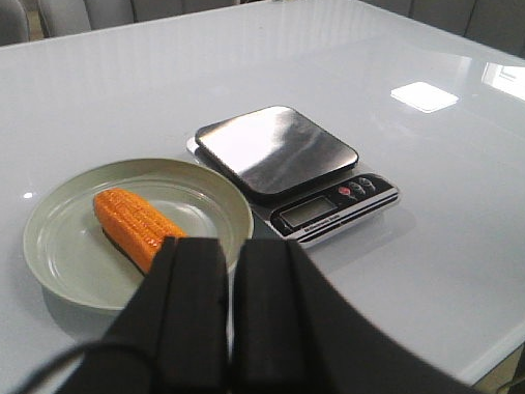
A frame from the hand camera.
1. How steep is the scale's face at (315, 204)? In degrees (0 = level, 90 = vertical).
6 degrees.
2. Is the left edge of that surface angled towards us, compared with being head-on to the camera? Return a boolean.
True
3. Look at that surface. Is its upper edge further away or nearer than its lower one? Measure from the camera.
Further away.
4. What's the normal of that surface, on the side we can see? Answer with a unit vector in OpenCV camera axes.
[0.13, -0.72, -0.68]
